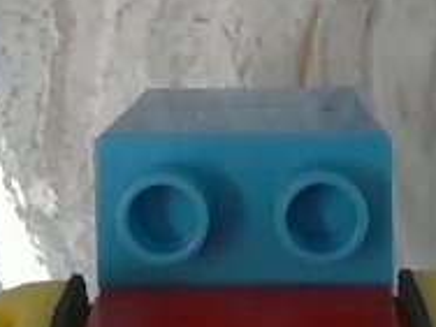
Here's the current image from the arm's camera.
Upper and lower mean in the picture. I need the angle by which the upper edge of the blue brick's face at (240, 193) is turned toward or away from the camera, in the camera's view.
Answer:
toward by 5 degrees
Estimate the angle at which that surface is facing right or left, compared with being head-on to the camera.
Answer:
left by 5 degrees
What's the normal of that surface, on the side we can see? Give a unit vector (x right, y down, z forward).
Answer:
[-0.11, 0.06, -0.99]
